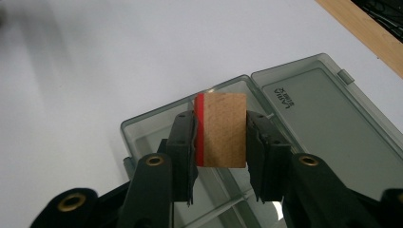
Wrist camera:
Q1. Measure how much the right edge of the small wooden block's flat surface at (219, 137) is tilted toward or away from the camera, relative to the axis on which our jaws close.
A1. 1° toward

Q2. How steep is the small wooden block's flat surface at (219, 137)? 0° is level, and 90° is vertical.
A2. 36°

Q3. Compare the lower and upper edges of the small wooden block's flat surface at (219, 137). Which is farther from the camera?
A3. lower

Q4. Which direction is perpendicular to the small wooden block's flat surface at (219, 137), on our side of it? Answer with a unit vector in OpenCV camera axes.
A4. [-0.01, 0.17, -0.99]

